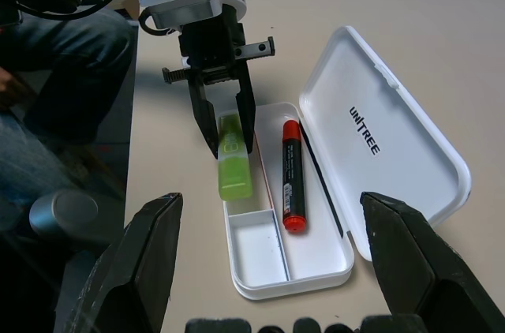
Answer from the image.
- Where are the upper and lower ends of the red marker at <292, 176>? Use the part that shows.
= <290, 120> and <294, 232>
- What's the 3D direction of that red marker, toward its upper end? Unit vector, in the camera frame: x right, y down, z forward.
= x=0.06, y=-0.73, z=0.69
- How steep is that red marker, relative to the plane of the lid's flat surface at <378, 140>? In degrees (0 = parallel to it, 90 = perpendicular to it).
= 10°
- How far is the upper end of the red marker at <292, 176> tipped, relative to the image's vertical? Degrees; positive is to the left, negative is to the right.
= 2
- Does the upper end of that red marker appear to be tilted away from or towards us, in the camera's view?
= away
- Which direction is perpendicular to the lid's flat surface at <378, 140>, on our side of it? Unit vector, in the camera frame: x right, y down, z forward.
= x=-0.94, y=-0.13, z=-0.32
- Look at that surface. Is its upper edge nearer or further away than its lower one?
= further away
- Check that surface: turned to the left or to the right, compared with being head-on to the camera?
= left
